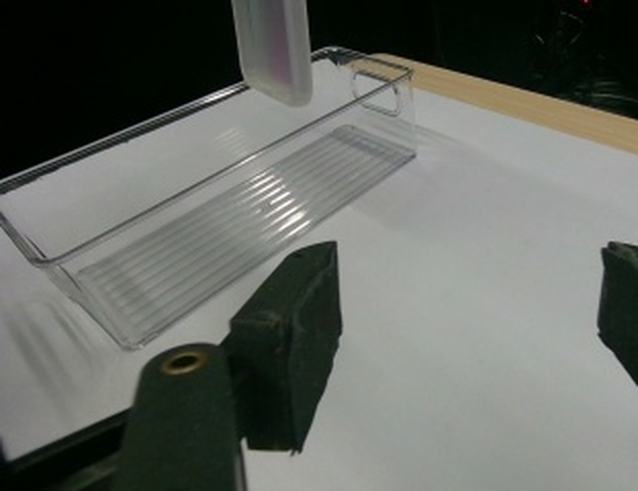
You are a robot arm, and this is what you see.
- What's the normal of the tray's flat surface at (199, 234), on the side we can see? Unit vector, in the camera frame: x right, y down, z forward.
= x=-0.21, y=-0.72, z=-0.66
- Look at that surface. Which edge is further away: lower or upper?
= upper
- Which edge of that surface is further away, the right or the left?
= left
